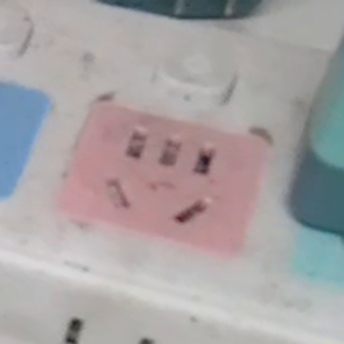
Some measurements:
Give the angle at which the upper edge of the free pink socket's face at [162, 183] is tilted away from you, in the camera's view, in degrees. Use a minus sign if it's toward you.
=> 52
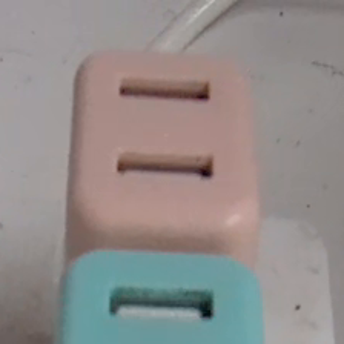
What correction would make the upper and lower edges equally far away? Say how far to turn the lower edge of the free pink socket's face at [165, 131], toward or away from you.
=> turn it 60° away from me
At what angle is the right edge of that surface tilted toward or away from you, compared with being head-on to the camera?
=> 5° away from me
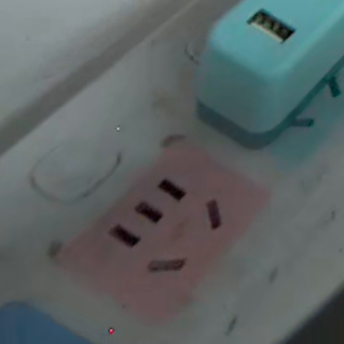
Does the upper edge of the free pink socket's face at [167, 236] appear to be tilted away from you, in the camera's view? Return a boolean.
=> true
